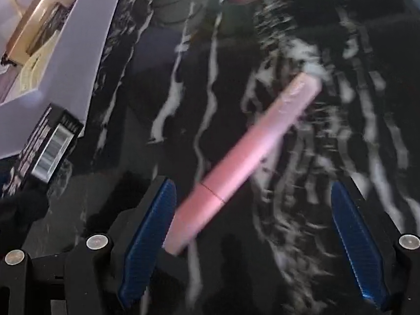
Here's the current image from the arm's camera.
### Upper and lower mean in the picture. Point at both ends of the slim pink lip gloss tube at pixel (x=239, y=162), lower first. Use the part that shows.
(x=162, y=247) and (x=314, y=75)

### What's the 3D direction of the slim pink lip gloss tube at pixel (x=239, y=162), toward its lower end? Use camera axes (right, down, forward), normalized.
x=-0.67, y=0.73, z=-0.12

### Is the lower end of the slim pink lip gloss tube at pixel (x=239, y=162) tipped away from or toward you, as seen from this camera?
Toward

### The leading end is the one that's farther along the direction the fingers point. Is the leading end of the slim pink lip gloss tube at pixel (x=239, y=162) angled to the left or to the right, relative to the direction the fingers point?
Right

